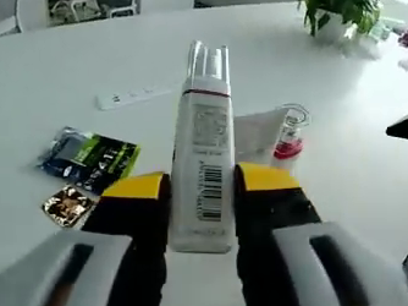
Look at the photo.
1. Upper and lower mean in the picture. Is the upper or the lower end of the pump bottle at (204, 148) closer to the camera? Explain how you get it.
Ends: upper (207, 41); lower (200, 253)
Axis, lower to upper (right, down, forward): x=0.03, y=-0.92, z=0.40
Result: lower
